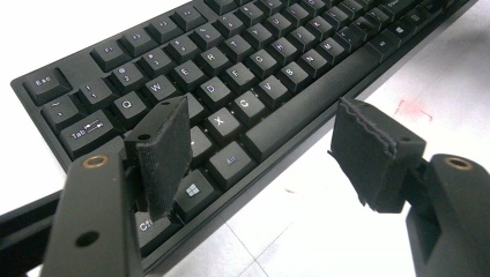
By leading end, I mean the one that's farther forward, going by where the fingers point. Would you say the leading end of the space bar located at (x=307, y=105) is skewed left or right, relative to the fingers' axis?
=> Right
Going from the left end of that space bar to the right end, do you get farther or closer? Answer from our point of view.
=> Farther
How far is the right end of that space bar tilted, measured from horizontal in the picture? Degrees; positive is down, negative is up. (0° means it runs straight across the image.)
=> -38
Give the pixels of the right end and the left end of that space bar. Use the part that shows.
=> (x=375, y=52) and (x=249, y=152)
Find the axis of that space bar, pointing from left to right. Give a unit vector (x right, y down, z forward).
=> (0.74, -0.56, 0.37)
